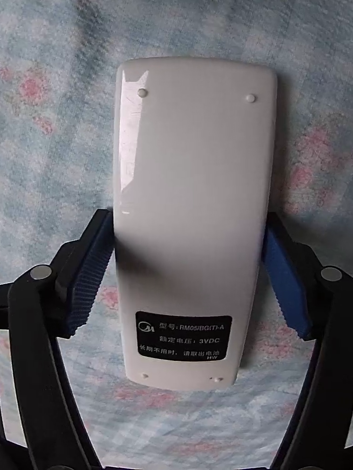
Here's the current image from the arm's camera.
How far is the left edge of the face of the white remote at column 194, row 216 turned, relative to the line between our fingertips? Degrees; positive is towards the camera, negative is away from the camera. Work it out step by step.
Normal (right, down, forward): x=-0.06, y=0.39, z=-0.92
Line between the fingertips: x=1.00, y=0.01, z=-0.02
Result: -2
